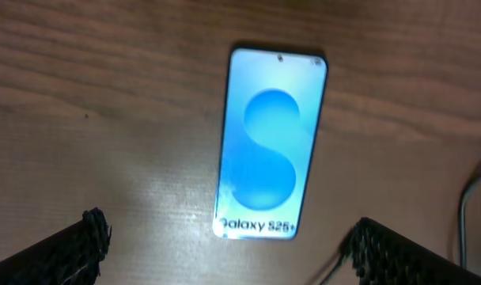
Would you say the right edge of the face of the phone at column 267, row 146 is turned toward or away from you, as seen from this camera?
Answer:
away
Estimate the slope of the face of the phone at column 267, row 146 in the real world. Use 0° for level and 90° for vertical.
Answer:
1°
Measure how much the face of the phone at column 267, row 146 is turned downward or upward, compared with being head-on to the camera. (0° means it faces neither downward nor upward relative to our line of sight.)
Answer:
down by 17°
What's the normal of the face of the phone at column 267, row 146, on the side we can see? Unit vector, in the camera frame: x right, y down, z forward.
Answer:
[0.08, 0.27, -0.96]
